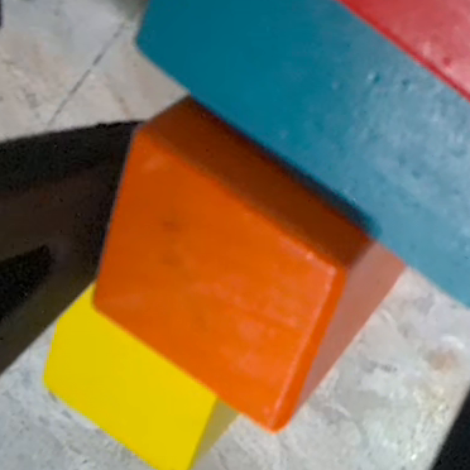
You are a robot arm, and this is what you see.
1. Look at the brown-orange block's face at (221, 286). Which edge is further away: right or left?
the left edge
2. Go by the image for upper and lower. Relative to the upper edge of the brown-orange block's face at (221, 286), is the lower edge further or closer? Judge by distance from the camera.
further
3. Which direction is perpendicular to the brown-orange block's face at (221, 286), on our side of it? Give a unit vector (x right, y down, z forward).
(-0.58, 0.51, -0.64)
